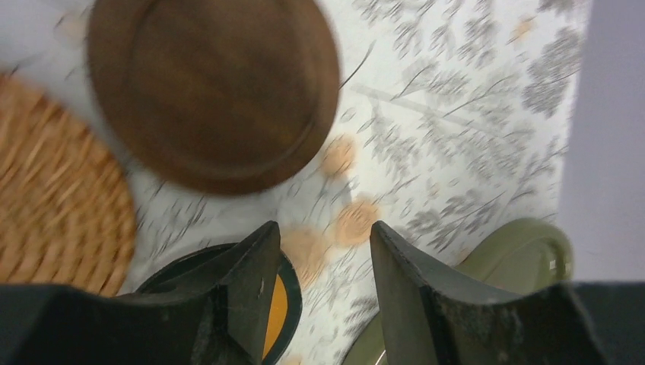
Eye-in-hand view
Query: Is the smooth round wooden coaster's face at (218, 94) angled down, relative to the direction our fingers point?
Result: No.
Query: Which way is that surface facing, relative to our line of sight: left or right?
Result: Right.
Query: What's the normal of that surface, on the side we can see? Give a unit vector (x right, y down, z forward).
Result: [0.47, 0.29, -0.83]
